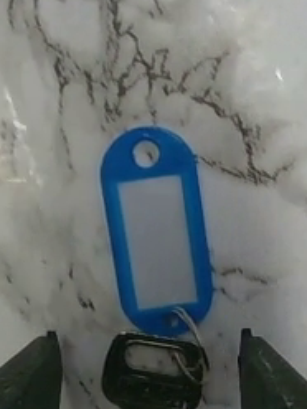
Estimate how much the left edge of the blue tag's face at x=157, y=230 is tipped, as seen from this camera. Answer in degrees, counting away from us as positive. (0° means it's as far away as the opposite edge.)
4

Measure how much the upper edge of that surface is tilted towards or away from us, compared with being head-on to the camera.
7° towards

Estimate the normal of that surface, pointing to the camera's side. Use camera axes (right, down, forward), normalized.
[-0.07, 0.09, -0.99]

